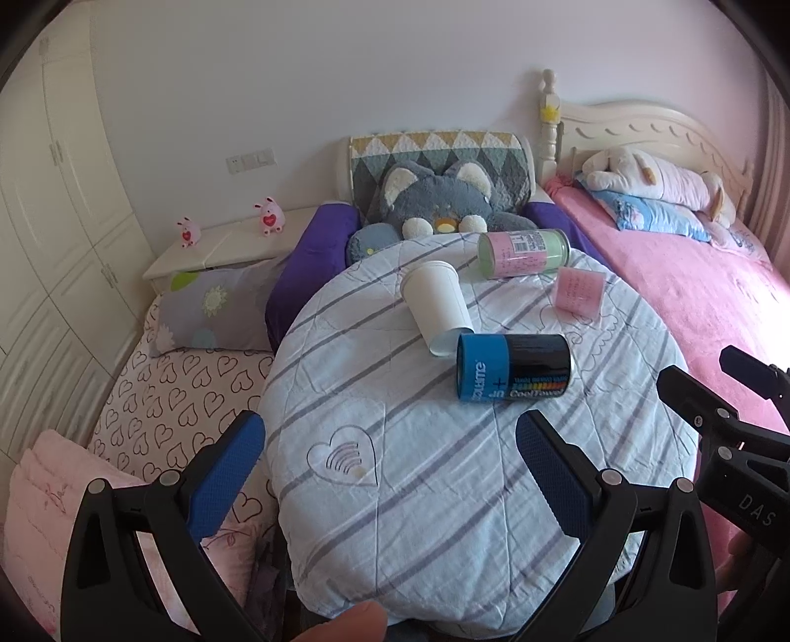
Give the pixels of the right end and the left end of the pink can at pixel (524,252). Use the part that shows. (570,250) and (478,256)
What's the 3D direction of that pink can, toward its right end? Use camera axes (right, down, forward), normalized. x=0.99, y=-0.13, z=0.00
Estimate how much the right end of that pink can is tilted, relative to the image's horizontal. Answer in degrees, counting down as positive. -4
